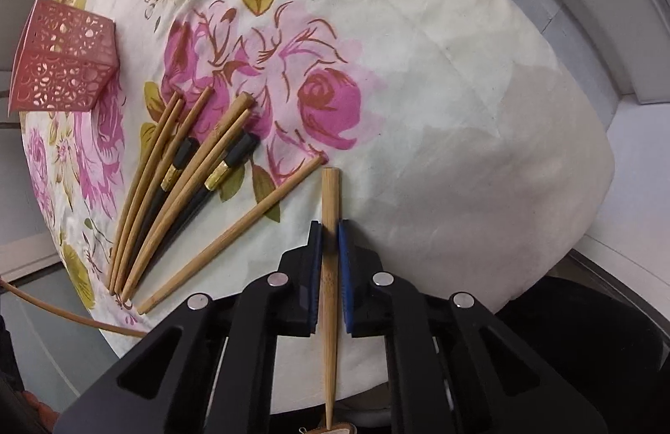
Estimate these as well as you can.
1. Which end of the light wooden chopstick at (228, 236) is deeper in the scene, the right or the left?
Left.
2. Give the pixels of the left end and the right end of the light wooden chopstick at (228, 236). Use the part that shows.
(140, 314) and (321, 157)
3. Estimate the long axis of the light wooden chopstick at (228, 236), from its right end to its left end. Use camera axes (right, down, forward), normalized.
(-0.76, 0.57, 0.31)
